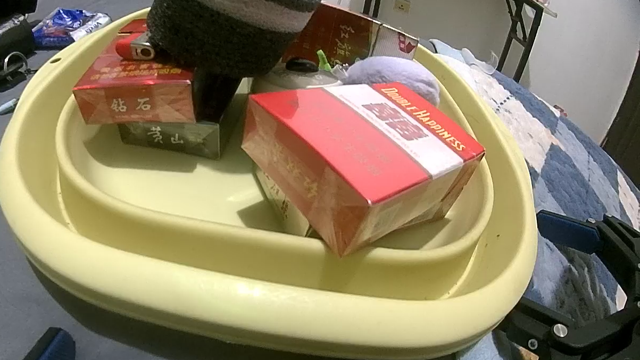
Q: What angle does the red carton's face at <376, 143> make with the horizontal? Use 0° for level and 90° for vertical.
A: 3°
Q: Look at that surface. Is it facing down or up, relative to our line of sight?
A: up
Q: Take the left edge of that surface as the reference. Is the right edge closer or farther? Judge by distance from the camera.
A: farther
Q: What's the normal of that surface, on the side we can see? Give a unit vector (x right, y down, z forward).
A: (0.30, -0.72, -0.63)
